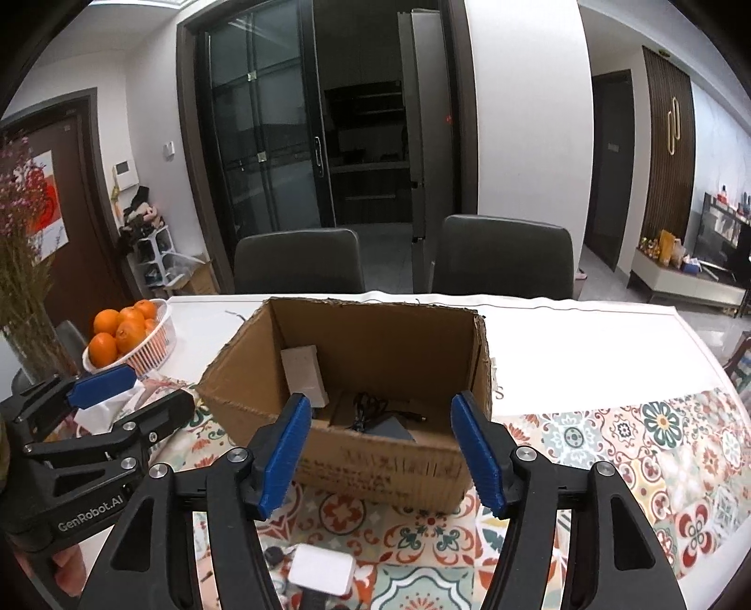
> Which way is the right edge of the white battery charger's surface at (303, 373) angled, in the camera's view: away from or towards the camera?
Towards the camera.
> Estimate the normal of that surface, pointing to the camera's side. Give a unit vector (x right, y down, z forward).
[-0.28, 0.01, -0.96]
